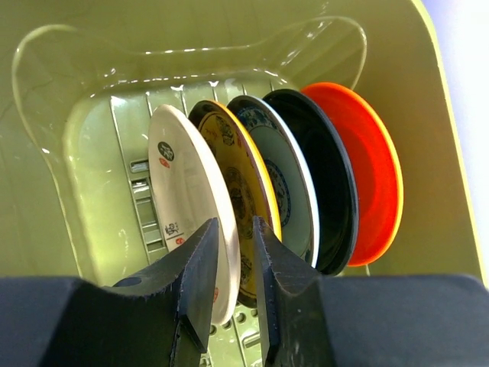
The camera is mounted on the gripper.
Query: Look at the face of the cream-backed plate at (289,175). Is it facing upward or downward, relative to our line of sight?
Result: down
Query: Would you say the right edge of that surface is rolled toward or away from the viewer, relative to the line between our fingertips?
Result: toward
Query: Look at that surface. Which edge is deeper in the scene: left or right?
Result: left
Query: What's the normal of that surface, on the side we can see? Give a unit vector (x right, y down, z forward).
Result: x=-0.91, y=0.23, z=-0.34
